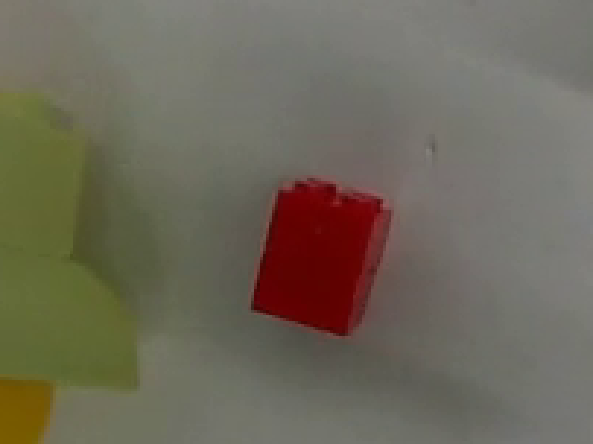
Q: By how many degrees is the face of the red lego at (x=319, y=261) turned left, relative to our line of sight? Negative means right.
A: 13
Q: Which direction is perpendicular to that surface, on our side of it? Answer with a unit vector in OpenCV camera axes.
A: (-0.24, 0.08, -0.97)
